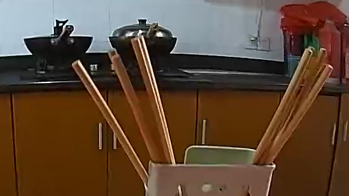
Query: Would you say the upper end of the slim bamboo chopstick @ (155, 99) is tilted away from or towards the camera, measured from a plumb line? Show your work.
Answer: Ends: upper (136, 35); lower (172, 164)
Axis, lower to upper (right, down, forward): (-0.22, -0.89, -0.39)
Up: (0.05, -0.99, -0.11)
Result: towards
